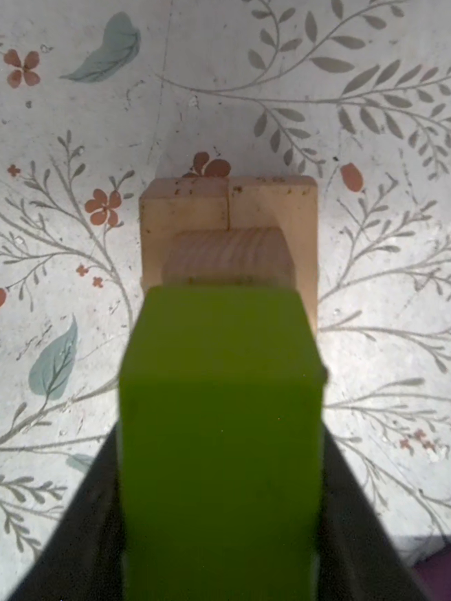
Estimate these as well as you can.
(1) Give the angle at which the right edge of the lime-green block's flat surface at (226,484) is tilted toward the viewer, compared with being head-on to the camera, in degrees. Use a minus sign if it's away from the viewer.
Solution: 1
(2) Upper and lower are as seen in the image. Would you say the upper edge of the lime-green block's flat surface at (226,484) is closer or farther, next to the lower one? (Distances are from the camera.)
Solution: Closer.
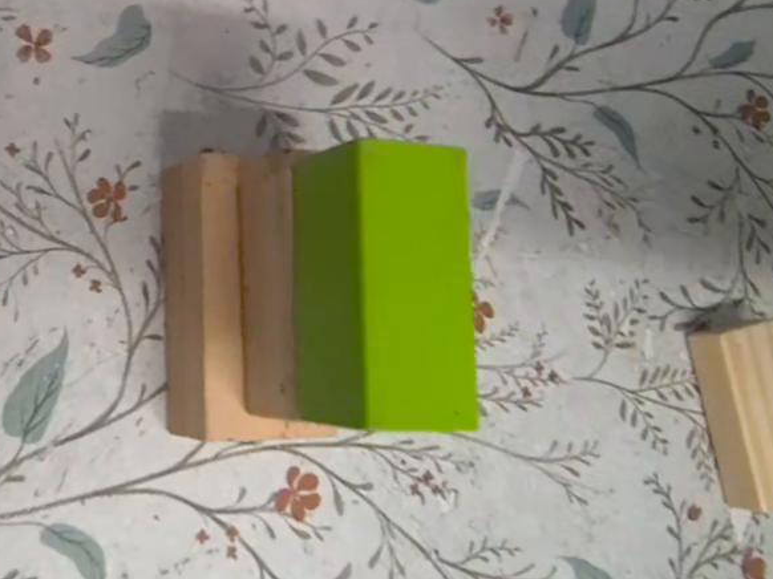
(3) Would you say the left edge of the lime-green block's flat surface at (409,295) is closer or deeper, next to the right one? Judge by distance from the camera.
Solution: Closer.
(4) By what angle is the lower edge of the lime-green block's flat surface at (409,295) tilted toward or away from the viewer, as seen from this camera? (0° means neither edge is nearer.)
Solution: 5° toward.
